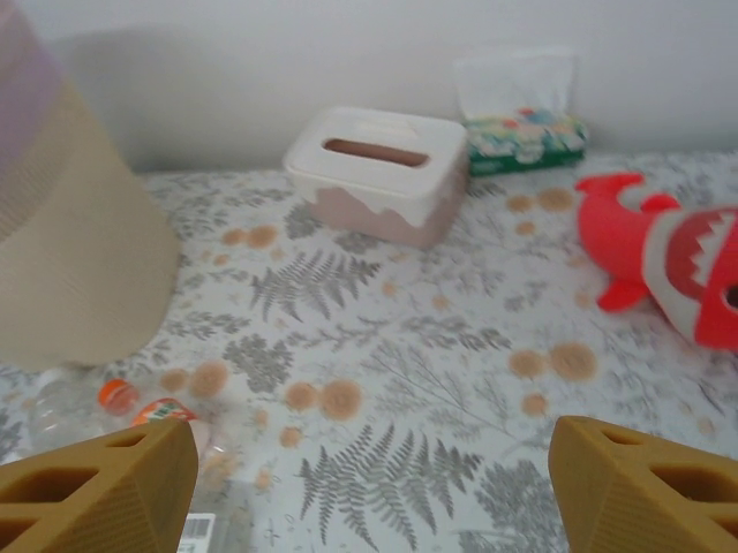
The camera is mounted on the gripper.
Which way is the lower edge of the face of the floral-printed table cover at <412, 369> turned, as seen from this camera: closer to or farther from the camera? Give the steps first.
Normal (right, down, forward): (-0.20, -0.58, -0.79)
Result: Closer

